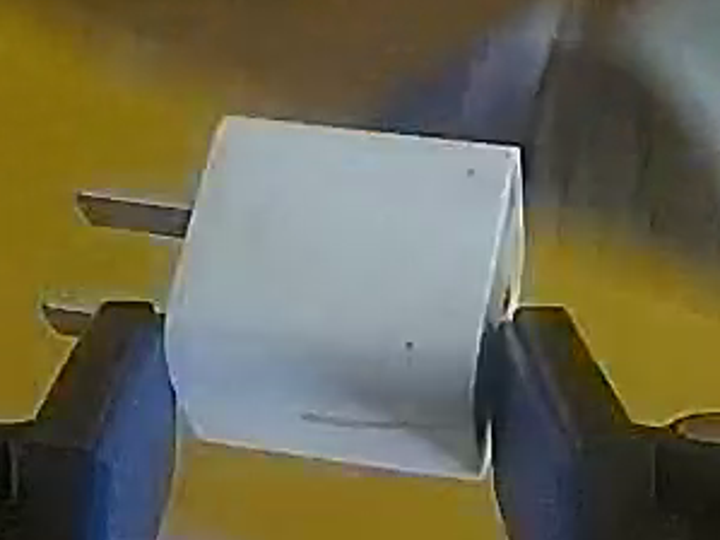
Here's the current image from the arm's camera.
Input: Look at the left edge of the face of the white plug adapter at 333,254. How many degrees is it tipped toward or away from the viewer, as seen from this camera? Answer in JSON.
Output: {"direction": "away", "degrees": 6}
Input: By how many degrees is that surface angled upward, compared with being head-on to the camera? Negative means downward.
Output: 30
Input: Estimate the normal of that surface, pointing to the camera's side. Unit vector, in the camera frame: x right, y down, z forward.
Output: (-0.08, -0.48, -0.87)
